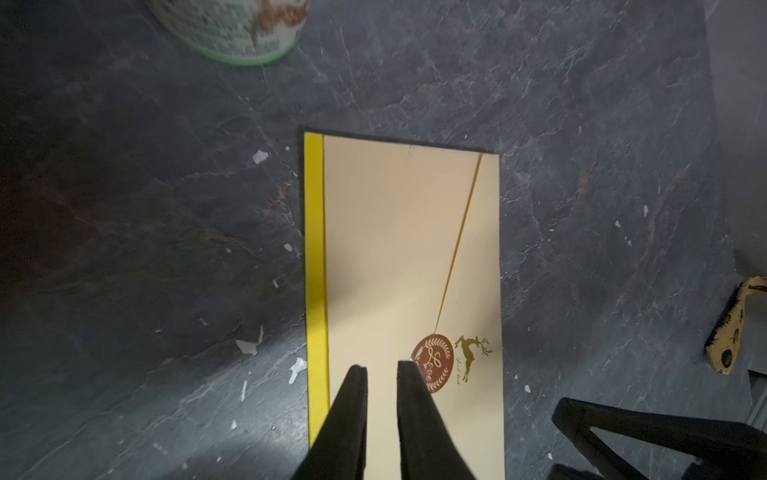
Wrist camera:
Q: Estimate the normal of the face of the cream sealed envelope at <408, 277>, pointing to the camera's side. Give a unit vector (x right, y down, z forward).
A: [0.39, 0.04, -0.92]
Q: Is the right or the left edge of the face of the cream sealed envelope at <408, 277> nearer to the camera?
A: left
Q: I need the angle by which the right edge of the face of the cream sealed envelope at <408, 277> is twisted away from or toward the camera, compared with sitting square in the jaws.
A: 23 degrees away
